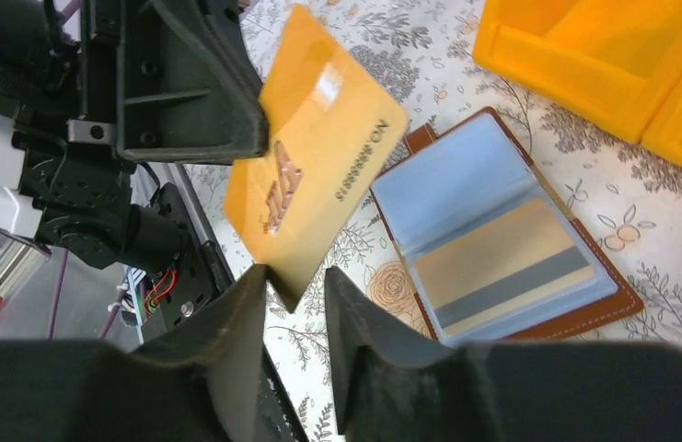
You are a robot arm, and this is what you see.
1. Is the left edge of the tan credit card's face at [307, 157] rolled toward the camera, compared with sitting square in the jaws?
No.
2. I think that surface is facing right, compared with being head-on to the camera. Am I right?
No.
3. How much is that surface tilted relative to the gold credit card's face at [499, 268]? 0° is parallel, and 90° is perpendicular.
32 degrees.
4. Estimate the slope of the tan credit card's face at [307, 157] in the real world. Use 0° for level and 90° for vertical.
33 degrees.
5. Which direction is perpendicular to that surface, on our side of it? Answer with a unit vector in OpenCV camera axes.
x=-0.71, y=0.15, z=-0.69
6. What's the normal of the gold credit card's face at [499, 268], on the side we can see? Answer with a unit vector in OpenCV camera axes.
x=-0.50, y=-0.36, z=-0.79
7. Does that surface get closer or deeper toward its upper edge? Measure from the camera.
Deeper.
